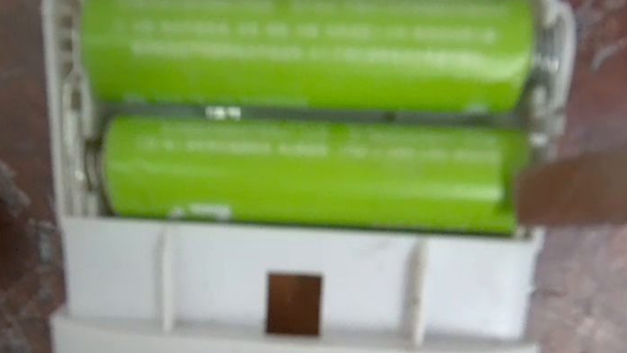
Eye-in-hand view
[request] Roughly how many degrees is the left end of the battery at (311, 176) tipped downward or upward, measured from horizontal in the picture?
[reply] upward by 4°
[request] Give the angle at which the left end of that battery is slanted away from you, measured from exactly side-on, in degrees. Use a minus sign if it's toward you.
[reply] 2
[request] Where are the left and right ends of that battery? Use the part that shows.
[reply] (101, 163) and (524, 190)
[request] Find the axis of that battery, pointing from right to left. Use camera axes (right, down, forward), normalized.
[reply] (-1.00, -0.06, 0.03)
